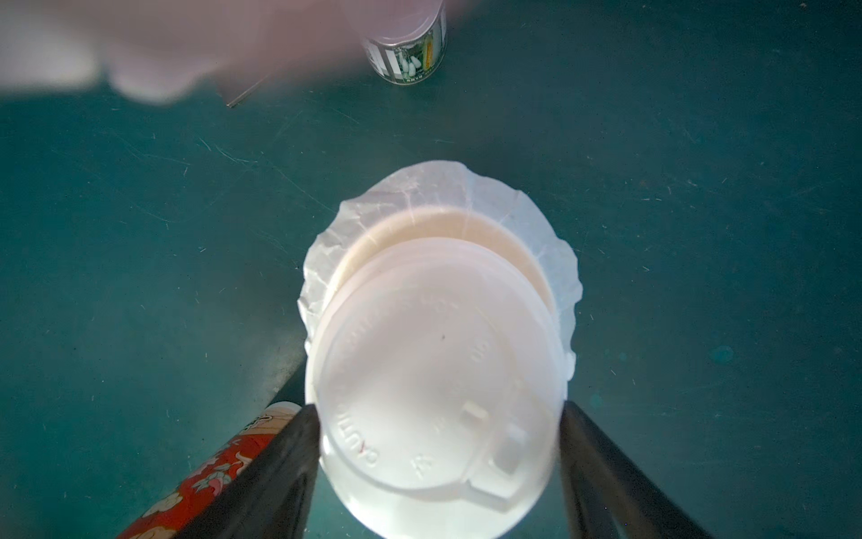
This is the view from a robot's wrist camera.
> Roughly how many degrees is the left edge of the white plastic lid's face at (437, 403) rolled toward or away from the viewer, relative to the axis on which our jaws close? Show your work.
Normal (right, down, forward): [-0.04, -0.09, -1.00]
Line between the fingertips: [1.00, 0.01, 0.00]
Result: away from the viewer by 2°
